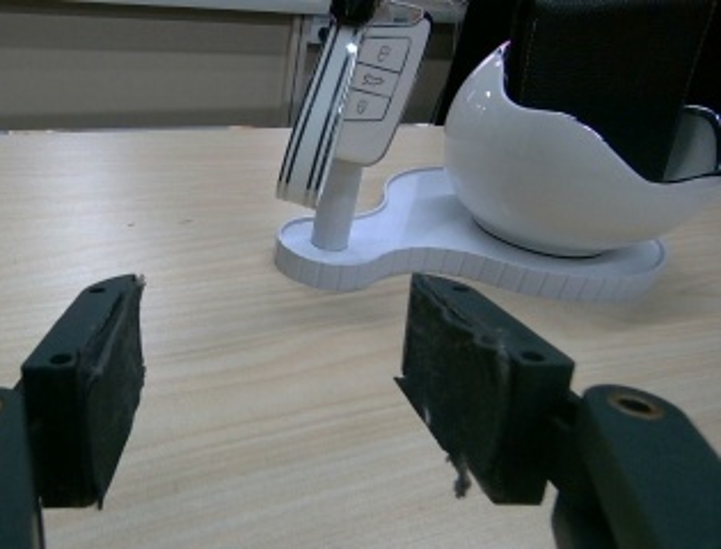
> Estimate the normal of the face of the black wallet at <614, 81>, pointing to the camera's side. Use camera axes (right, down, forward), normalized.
[0.30, 0.40, -0.87]
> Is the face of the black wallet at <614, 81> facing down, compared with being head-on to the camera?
yes
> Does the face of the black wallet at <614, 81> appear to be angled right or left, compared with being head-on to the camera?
right
